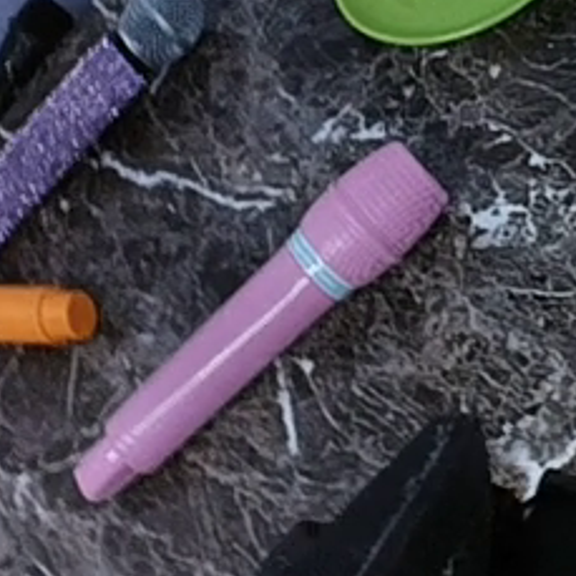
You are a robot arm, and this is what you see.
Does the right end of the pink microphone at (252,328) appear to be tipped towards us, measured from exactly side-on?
yes
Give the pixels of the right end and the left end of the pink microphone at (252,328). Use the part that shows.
(422,168) and (84,494)
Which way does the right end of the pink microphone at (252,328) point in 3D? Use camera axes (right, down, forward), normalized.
(0.70, -0.66, -0.27)
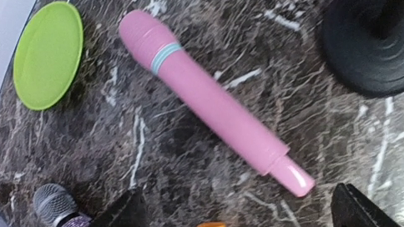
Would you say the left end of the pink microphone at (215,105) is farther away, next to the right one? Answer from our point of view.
yes
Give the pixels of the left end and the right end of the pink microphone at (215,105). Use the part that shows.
(126,15) and (308,191)
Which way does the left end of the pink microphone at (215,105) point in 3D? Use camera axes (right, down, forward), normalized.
(-0.69, -0.69, 0.23)
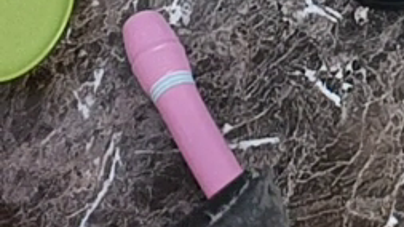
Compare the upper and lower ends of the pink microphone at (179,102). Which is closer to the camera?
the lower end
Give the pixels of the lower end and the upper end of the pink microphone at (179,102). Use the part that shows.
(227,188) and (138,13)
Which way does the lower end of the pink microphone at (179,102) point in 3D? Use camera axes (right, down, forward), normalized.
(0.45, 0.85, -0.28)
